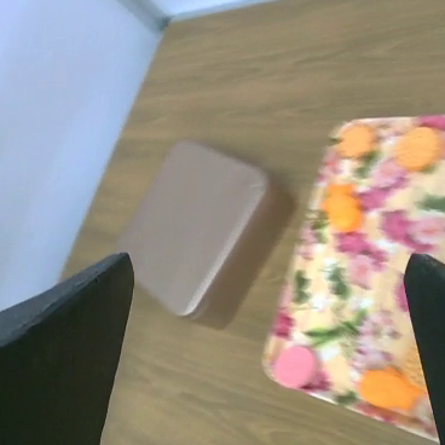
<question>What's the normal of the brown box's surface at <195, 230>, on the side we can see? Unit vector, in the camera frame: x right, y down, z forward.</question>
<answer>x=-0.61, y=-0.46, z=-0.64</answer>
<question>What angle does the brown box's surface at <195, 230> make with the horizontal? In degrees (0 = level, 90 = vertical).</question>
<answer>1 degree.</answer>
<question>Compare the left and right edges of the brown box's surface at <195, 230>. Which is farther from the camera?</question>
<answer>Left.</answer>
